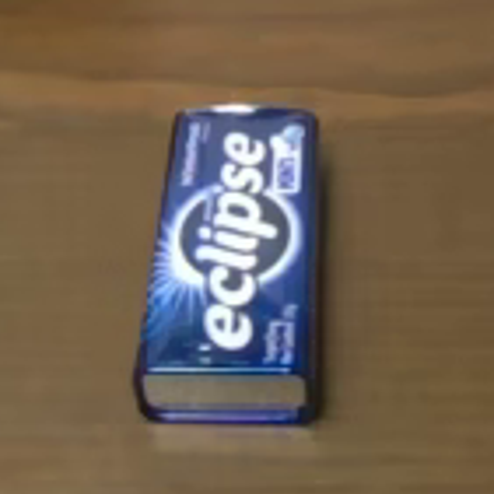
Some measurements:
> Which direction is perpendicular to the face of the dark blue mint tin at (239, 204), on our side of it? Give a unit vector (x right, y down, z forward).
(-0.05, -0.58, -0.81)
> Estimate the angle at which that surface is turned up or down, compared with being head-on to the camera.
up by 38°
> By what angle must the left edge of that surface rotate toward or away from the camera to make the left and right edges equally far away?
turn it toward the camera by 4°
